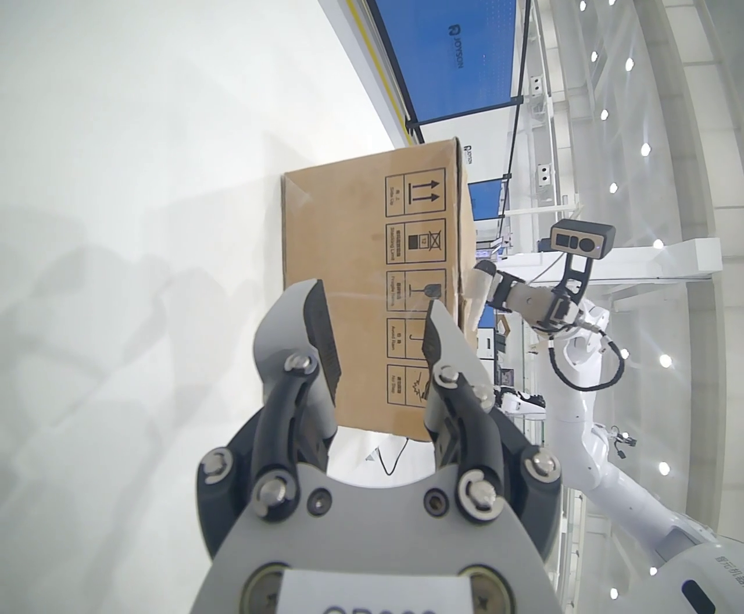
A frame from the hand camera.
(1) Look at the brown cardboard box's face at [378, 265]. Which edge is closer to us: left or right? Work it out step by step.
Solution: Normal (right, down, forward): (-0.41, 0.05, -0.91)
Result: The right edge.
